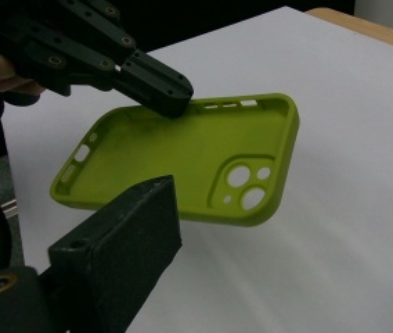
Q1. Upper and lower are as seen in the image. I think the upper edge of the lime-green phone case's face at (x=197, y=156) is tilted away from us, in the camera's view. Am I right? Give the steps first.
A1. Normal (right, down, forward): [-0.53, -0.51, -0.68]
Result: Yes

